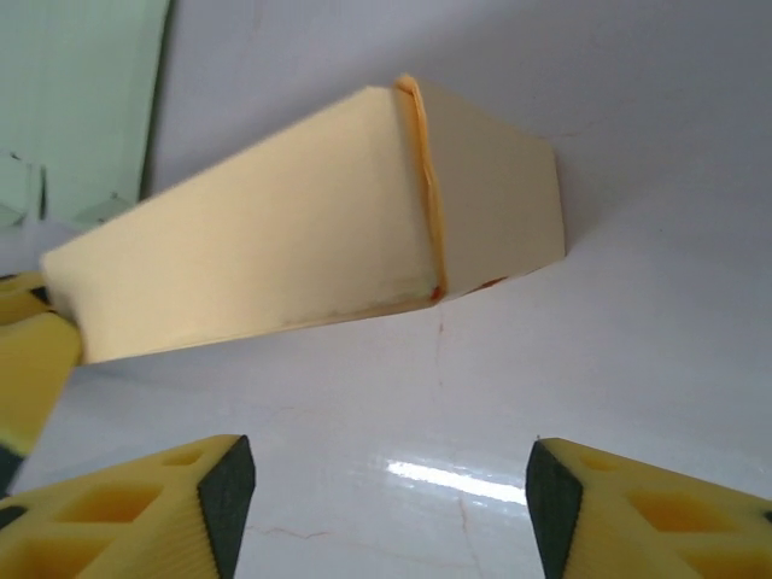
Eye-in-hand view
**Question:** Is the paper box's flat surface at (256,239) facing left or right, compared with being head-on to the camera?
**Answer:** Left

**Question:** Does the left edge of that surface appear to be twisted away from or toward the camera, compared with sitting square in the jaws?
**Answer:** Away

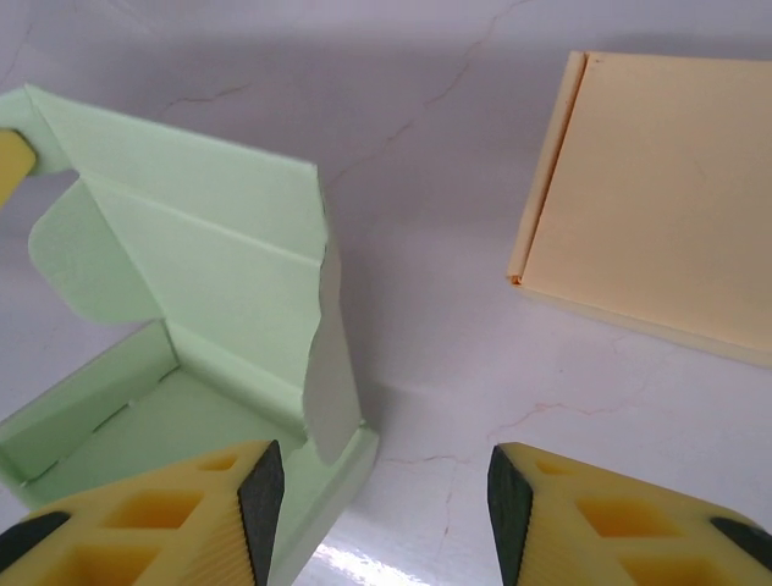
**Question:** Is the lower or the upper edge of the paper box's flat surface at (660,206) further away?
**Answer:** Upper

